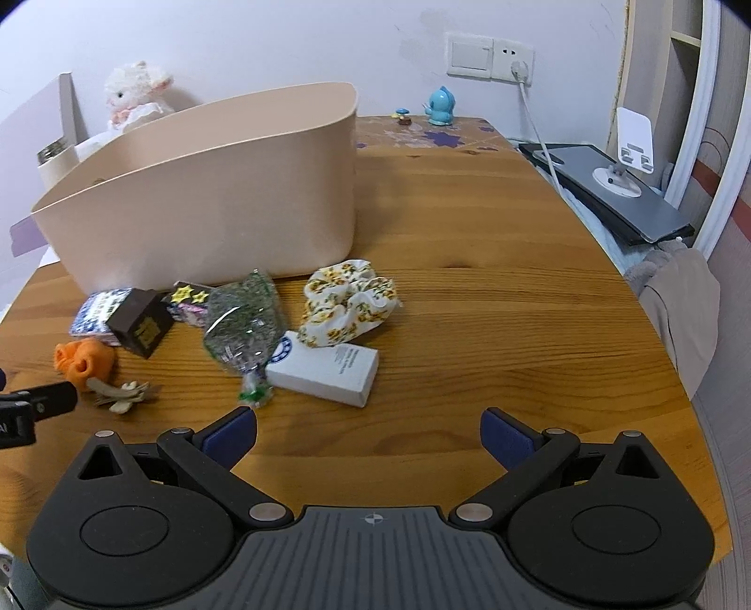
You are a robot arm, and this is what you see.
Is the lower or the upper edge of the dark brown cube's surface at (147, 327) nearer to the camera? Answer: Upper.
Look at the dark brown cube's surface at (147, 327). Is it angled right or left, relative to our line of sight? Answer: Right.
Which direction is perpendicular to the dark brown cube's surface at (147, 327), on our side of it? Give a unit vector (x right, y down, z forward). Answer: [0.95, 0.17, -0.25]
